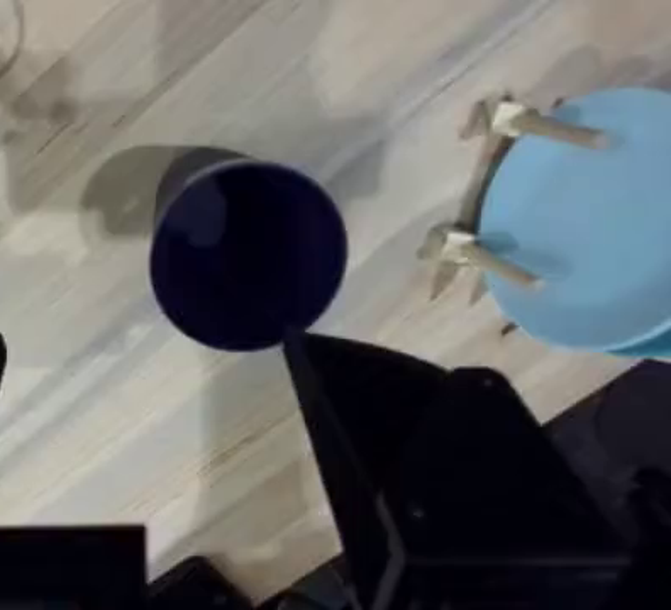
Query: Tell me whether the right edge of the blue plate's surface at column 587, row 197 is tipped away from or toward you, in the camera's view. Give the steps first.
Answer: Normal (right, down, forward): x=-0.83, y=0.00, z=-0.56
Result: toward
